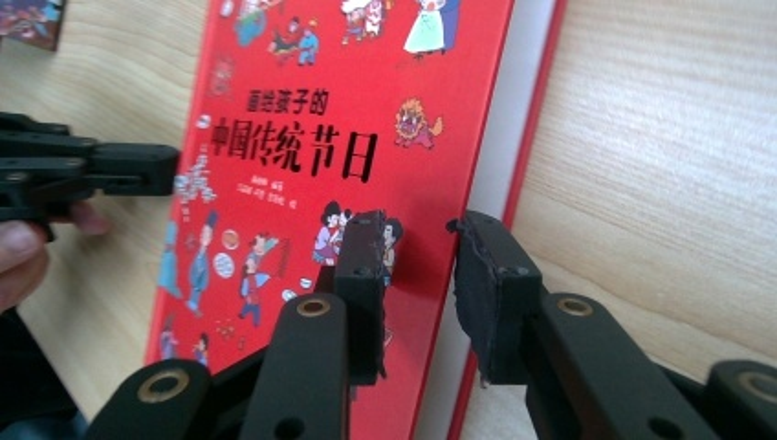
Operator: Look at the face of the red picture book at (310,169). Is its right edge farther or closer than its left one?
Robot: Closer.
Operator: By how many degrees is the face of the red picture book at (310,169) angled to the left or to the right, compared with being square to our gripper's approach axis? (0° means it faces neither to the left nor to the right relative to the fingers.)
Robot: Left by 34 degrees.
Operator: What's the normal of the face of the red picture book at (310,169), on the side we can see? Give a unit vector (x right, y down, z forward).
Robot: [-0.52, -0.07, -0.85]
